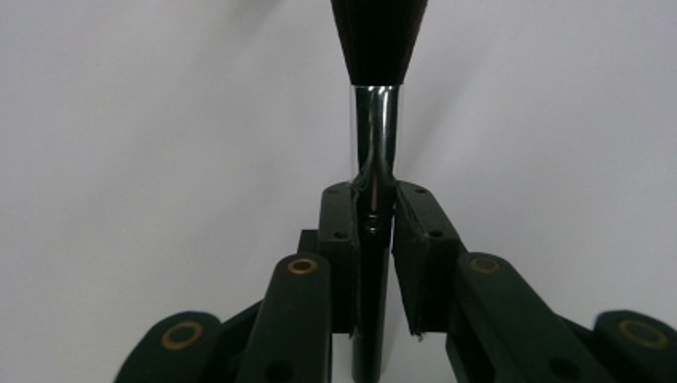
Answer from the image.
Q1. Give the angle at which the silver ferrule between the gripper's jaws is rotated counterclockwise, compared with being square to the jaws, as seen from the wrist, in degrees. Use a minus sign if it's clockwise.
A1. 4

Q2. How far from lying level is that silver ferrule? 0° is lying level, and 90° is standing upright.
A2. 36°

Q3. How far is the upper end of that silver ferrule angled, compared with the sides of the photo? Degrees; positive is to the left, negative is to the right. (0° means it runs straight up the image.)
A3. 1

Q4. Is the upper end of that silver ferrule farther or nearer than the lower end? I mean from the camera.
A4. Nearer

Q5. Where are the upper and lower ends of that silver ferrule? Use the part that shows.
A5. 373,86 and 376,229

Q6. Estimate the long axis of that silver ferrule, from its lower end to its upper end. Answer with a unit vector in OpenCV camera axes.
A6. x=-0.07, y=-0.87, z=-0.49

